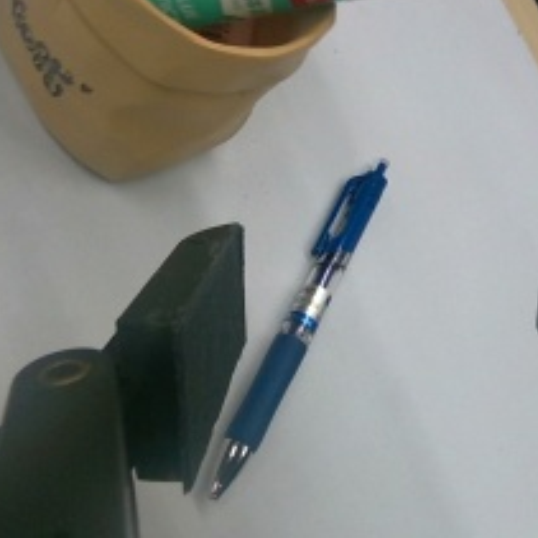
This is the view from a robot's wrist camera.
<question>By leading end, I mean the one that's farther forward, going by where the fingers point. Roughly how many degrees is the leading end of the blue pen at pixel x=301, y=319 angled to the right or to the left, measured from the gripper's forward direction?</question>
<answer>23 deg right</answer>
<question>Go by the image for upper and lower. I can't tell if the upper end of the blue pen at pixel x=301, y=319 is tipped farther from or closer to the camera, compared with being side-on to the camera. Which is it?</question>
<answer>farther</answer>
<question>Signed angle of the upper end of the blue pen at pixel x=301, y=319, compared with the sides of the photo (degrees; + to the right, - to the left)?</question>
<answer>25</answer>
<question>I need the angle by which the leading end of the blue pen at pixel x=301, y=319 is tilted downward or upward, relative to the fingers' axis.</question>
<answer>32 deg up</answer>
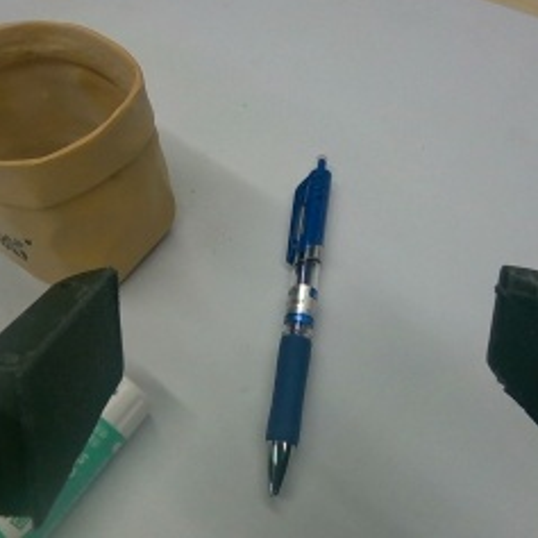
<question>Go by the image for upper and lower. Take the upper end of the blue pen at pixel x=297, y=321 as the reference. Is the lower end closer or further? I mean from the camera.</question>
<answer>closer</answer>
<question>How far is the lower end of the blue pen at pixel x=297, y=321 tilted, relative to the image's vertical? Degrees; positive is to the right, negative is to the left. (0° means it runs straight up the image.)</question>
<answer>-7</answer>
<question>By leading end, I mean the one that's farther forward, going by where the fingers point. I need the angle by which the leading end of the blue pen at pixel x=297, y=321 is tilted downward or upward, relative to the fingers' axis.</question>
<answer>38 deg up</answer>
